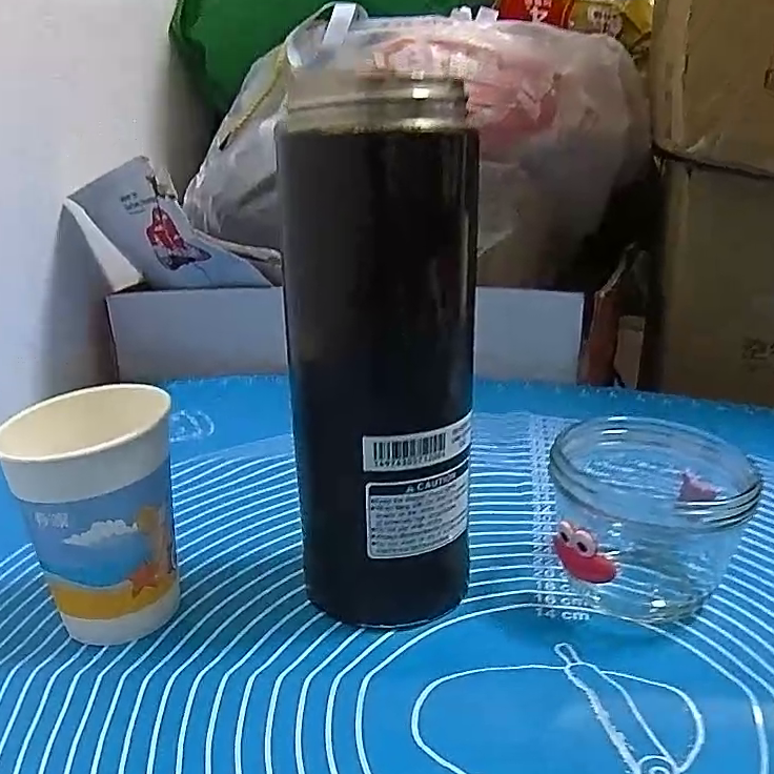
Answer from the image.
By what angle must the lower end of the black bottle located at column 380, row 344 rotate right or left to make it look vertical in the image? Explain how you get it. Ends: lower column 385, row 626; upper column 380, row 67
Result: 0°
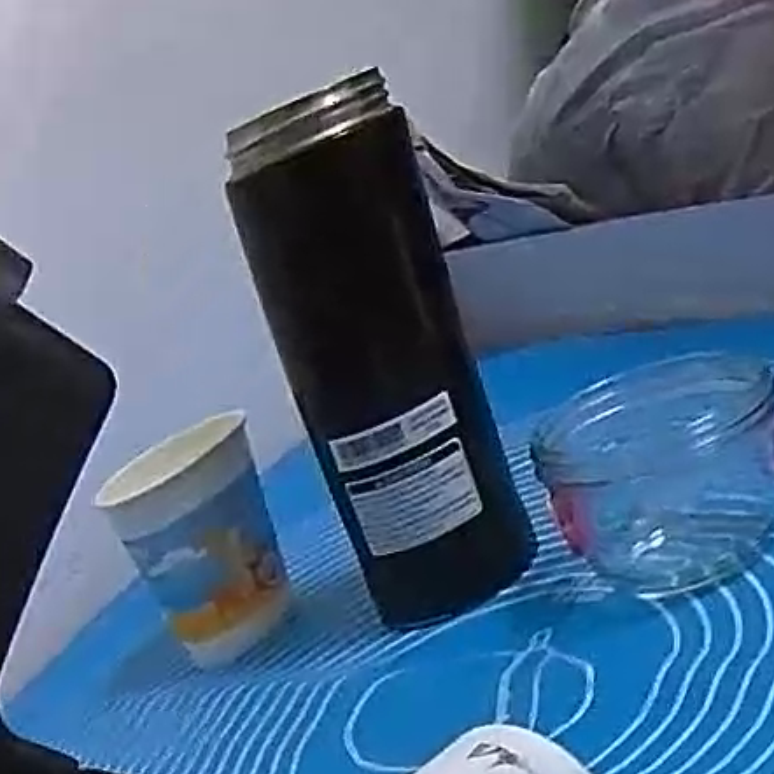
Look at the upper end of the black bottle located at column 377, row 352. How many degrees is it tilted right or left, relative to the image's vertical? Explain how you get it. Ends: upper column 310, row 92; lower column 464, row 610
Result: 17° left
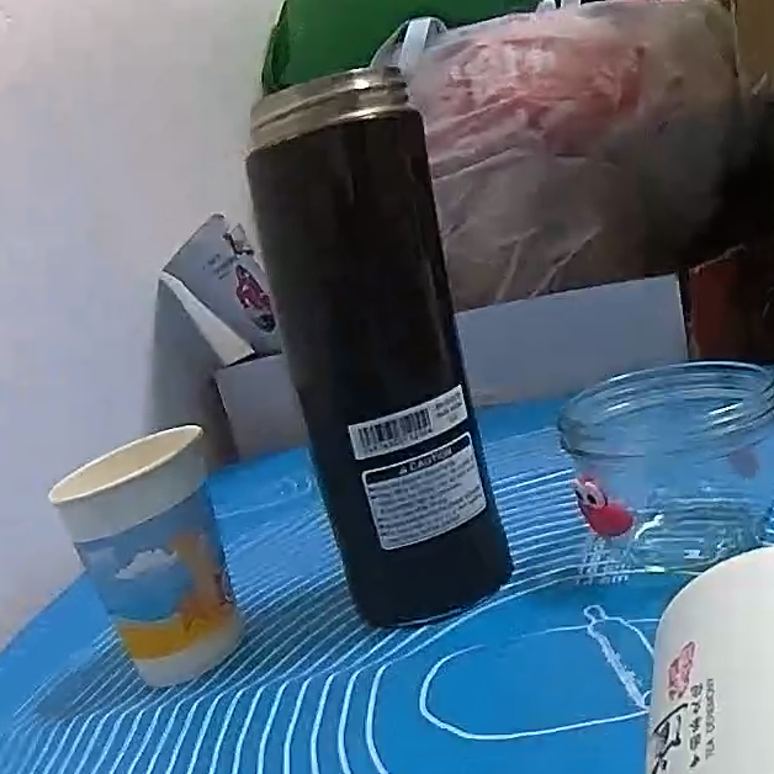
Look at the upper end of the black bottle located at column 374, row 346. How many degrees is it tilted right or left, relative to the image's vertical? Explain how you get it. Ends: upper column 337, row 74; lower column 437, row 616
Result: 11° left
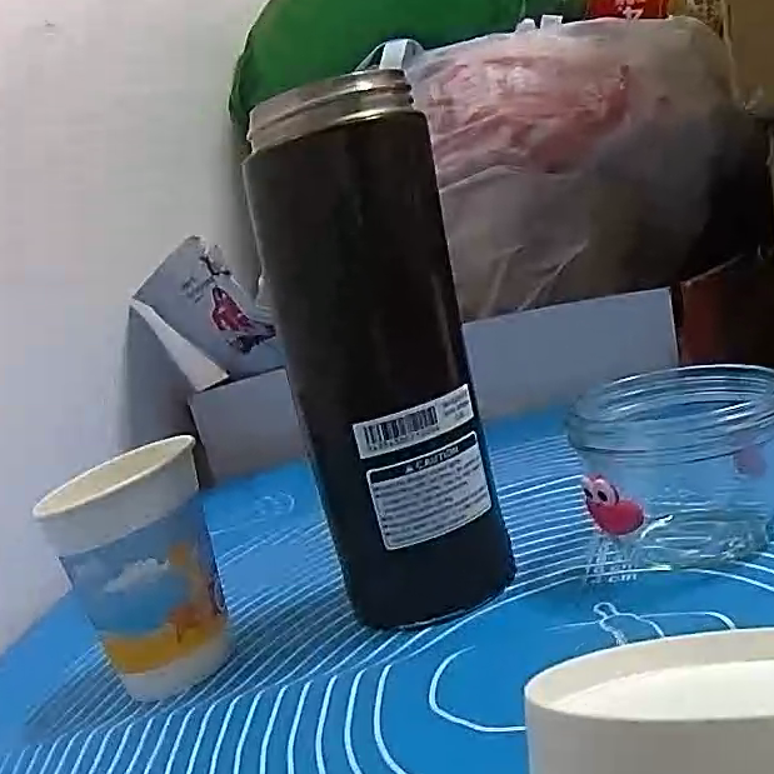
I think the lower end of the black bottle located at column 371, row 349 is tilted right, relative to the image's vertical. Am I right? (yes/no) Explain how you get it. Ends: lower column 440, row 617; upper column 324, row 81
Result: yes
